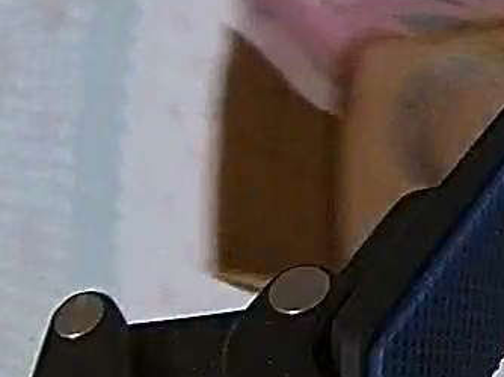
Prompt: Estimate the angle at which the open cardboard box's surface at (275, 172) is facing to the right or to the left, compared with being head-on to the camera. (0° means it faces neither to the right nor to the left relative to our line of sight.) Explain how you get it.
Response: Normal (right, down, forward): (0.65, -0.04, -0.76)
Result: To the right by 42 deg

